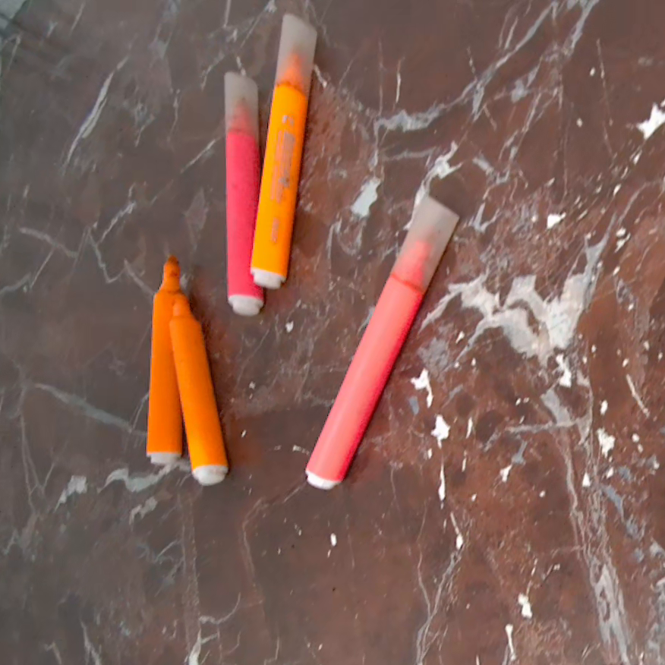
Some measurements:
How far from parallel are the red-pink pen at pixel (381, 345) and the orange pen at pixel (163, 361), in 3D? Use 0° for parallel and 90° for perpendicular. 38 degrees
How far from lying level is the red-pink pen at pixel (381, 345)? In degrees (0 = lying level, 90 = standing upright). 0 degrees
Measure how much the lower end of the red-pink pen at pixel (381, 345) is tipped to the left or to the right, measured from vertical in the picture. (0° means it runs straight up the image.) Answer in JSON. {"direction": "left", "degrees": 23}
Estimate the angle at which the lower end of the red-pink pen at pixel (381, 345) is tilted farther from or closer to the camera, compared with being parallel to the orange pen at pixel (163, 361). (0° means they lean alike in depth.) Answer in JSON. {"direction": "farther", "degrees": 30}
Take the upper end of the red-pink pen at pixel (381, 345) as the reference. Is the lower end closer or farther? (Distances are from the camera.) Farther
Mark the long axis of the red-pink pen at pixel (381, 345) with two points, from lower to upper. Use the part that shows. (319, 488) and (441, 204)
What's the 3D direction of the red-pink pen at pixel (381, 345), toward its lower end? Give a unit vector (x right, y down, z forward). x=-0.39, y=0.90, z=0.22
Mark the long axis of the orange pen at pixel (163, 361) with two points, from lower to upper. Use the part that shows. (163, 464) and (163, 255)
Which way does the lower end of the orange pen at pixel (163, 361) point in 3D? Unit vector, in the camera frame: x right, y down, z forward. x=-0.02, y=0.95, z=-0.32
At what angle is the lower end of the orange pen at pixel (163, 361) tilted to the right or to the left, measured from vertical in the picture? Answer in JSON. {"direction": "none", "degrees": 0}
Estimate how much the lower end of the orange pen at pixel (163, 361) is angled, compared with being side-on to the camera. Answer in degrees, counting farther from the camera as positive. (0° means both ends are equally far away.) -15
